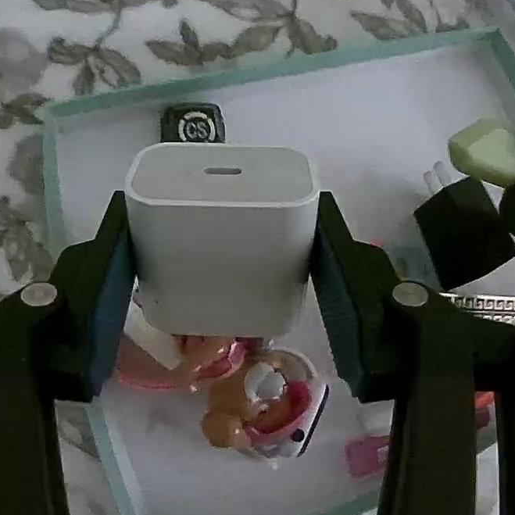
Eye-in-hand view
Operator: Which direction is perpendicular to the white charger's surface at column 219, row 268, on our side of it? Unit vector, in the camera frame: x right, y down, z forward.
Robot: x=-0.01, y=0.75, z=-0.66
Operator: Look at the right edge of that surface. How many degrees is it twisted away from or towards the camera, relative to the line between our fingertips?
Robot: towards by 4°
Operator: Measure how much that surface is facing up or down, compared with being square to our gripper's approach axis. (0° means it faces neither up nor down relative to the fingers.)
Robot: down by 12°
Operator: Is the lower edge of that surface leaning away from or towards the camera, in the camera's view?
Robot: away
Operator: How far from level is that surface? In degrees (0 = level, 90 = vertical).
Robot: 59°
